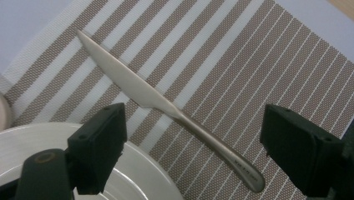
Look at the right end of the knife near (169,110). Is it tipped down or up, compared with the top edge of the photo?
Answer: Down
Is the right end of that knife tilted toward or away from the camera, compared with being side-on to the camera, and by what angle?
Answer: 0 deg
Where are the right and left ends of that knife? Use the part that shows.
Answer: (267,182) and (71,38)
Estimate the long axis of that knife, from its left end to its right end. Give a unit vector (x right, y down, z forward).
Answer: x=0.80, y=0.59, z=0.00
